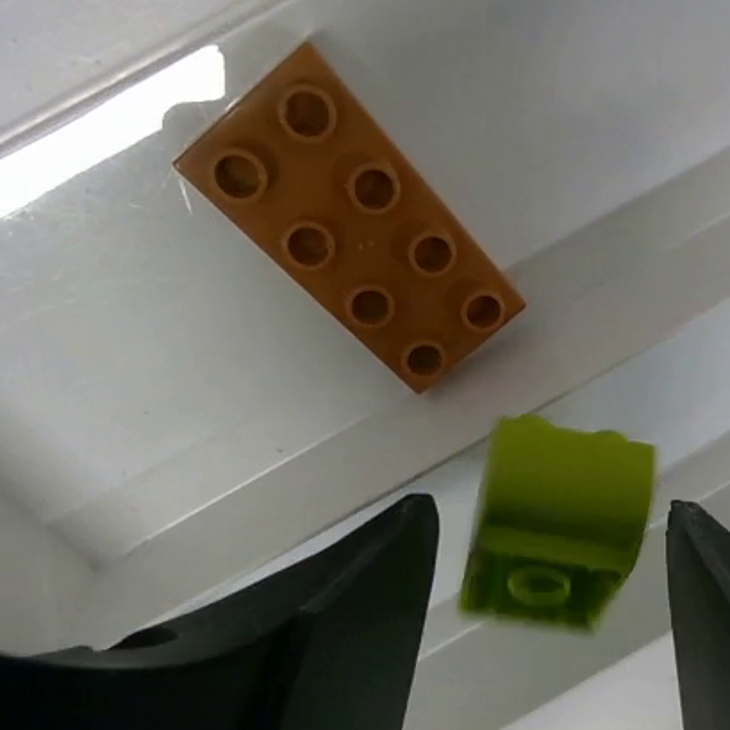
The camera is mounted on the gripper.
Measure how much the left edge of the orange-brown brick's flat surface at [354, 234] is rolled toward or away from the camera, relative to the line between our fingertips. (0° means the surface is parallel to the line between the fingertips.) 18 degrees toward
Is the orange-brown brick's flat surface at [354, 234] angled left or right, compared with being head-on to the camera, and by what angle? 3 degrees right
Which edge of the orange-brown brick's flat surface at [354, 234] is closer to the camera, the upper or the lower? Upper
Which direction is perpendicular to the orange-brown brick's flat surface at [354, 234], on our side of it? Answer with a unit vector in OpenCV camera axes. x=0.06, y=0.40, z=-0.91
